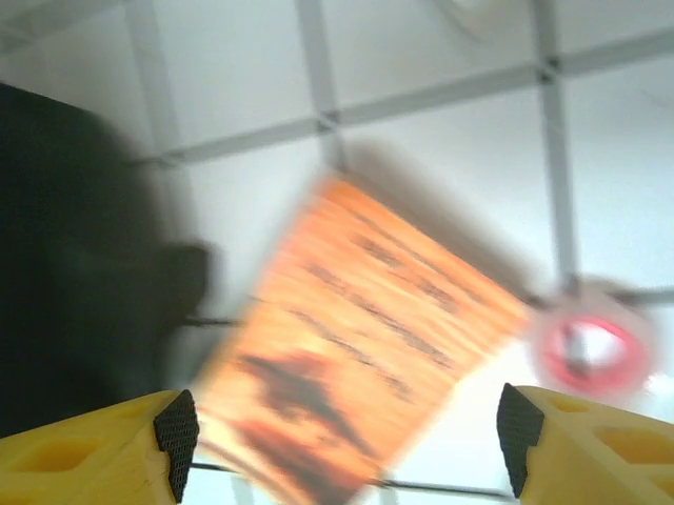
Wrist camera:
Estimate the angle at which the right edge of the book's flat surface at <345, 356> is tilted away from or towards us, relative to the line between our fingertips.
16 degrees towards us
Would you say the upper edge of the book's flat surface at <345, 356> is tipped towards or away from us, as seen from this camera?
Towards us
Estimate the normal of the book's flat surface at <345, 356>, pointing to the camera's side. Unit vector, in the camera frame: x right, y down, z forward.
(-0.28, 0.23, -0.93)
